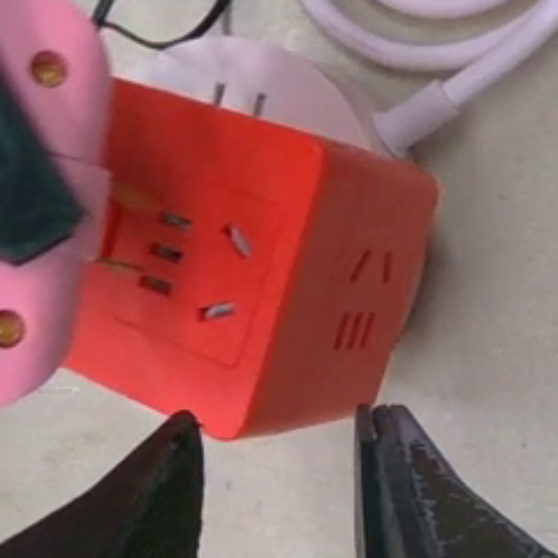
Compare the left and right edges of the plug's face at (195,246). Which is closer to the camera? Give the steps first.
Normal (right, down, forward): (-0.48, -0.01, -0.88)
Result: The right edge
